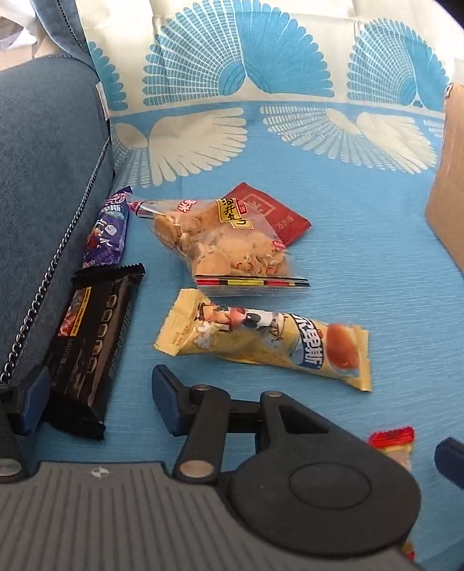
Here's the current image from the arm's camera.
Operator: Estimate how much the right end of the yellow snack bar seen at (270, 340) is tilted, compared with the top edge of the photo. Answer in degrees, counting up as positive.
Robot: -11
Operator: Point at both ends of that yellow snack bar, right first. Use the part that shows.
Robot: (378, 360) and (160, 317)
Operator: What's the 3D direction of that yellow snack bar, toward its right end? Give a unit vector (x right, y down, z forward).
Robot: x=0.98, y=0.18, z=0.06
